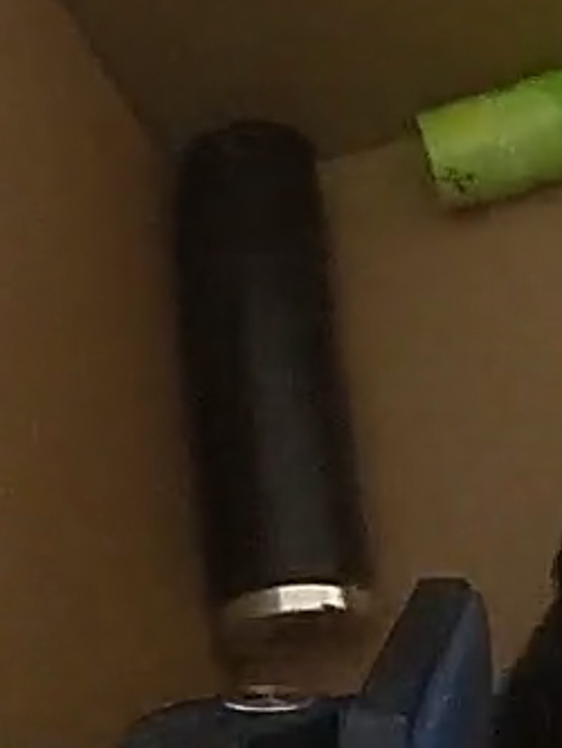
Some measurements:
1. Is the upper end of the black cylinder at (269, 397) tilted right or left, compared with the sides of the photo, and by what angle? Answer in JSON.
{"direction": "left", "degrees": 7}
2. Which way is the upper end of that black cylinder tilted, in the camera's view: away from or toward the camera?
Away.
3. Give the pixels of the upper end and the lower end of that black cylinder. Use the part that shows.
(239, 121) and (306, 671)
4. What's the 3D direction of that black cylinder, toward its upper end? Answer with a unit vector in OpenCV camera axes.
(-0.11, -0.88, 0.46)
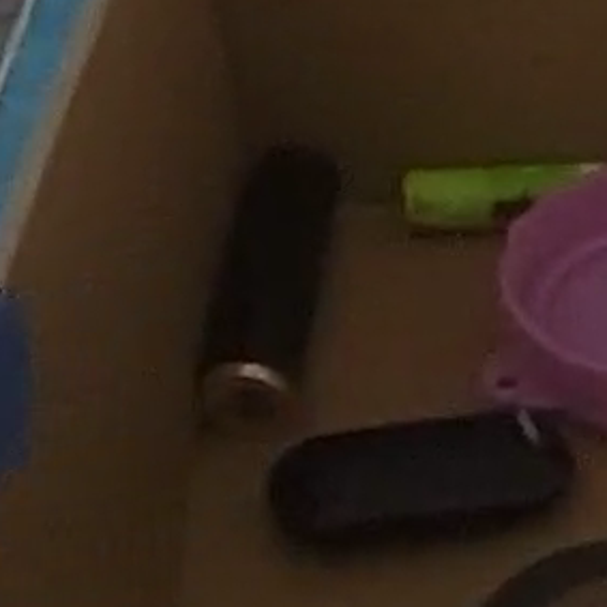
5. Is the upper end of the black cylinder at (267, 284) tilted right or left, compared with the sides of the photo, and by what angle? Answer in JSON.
{"direction": "right", "degrees": 12}
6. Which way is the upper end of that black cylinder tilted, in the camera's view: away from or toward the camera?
Away.
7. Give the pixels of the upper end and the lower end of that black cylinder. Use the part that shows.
(298, 144) and (238, 425)
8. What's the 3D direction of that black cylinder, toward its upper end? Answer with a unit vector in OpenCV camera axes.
(0.14, -0.71, 0.69)
